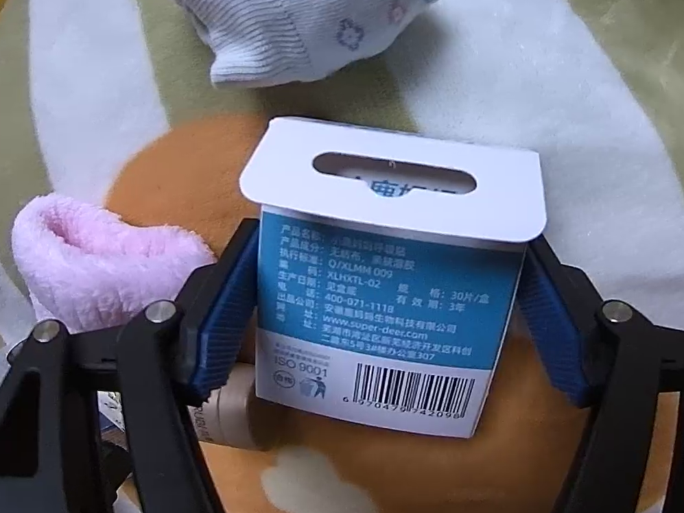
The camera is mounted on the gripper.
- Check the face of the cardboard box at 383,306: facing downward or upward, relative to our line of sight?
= Down.
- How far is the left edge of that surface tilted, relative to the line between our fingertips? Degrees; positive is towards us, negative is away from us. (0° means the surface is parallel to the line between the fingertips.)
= -5
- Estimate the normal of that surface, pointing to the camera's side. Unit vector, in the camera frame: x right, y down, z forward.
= x=-0.19, y=0.31, z=-0.93
